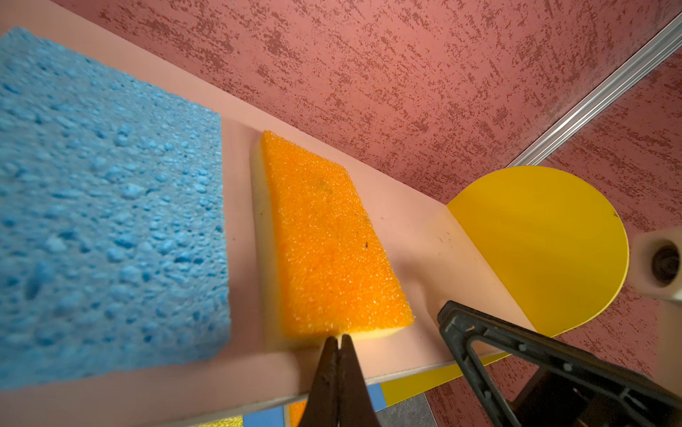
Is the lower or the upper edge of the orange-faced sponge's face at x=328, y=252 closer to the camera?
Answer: the lower edge
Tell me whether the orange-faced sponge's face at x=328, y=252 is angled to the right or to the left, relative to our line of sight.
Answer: to the right
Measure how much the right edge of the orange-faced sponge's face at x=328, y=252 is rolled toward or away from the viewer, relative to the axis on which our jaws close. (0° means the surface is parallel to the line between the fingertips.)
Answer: away from the viewer by 36°
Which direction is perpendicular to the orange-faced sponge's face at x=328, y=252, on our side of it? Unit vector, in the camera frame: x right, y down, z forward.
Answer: x=0.59, y=-0.63, z=-0.50
